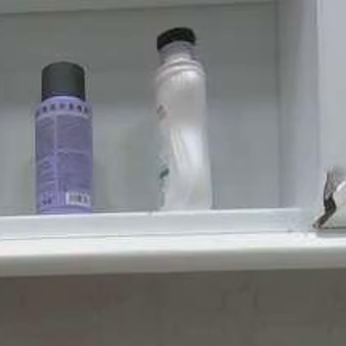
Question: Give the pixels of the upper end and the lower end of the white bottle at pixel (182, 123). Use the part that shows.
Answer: (178, 27) and (186, 211)

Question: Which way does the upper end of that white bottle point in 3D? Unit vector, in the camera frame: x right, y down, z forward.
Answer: (-0.07, -0.94, 0.35)

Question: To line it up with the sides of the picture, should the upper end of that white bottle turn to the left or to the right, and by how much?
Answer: turn it right by 3°

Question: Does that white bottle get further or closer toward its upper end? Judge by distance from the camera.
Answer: further

